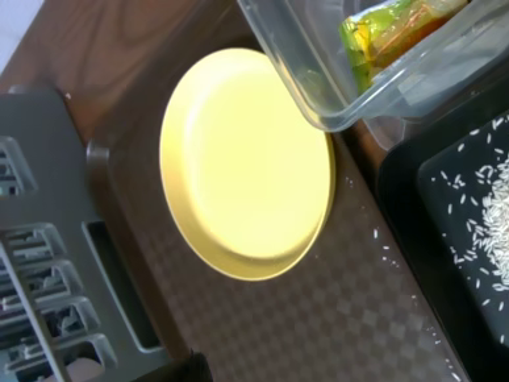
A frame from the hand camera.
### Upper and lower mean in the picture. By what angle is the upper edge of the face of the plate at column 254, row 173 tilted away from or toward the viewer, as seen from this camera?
toward by 4 degrees

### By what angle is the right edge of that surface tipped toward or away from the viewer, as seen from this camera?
toward by 44 degrees

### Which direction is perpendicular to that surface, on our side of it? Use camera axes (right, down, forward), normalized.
x=-0.69, y=0.08, z=-0.72

